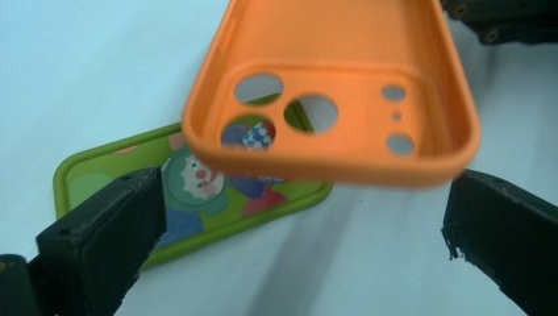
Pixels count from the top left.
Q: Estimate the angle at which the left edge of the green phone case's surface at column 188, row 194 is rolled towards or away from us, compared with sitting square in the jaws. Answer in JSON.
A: {"direction": "towards", "degrees": 3}
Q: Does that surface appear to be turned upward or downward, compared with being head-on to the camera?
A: Up.
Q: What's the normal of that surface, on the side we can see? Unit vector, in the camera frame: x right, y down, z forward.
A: x=0.05, y=-0.38, z=-0.92
